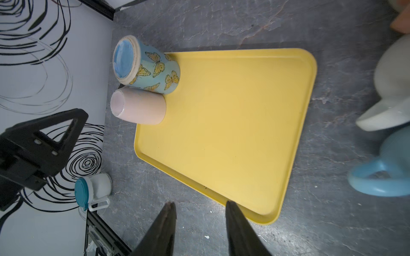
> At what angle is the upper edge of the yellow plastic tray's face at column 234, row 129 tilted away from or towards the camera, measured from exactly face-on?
Towards the camera by 1°.
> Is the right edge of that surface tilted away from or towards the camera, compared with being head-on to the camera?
Towards the camera.
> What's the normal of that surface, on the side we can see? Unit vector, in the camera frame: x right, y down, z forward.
x=-0.50, y=0.01, z=-0.86
